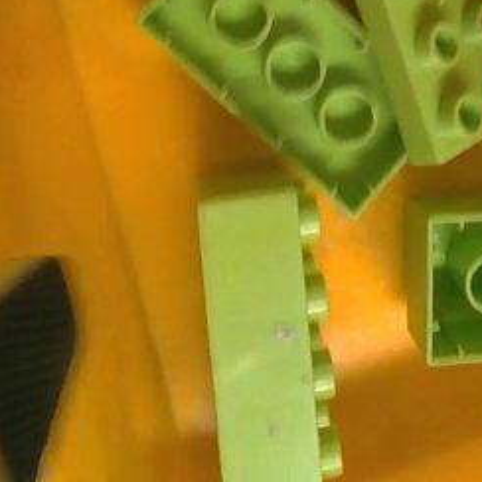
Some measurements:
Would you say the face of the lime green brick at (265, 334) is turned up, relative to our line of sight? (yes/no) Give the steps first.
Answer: Normal (right, down, forward): (0.03, 0.25, -0.97)
Result: No
